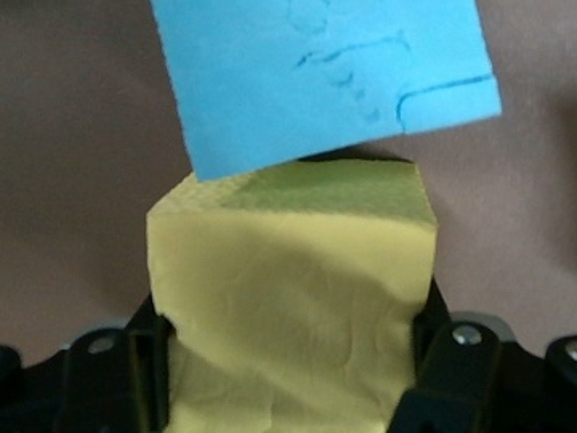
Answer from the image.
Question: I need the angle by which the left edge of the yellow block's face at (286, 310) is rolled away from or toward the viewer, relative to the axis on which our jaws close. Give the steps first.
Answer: Normal (right, down, forward): [-0.07, 0.29, -0.95]
Line between the fingertips: [1.00, 0.00, -0.08]
Result: 0°

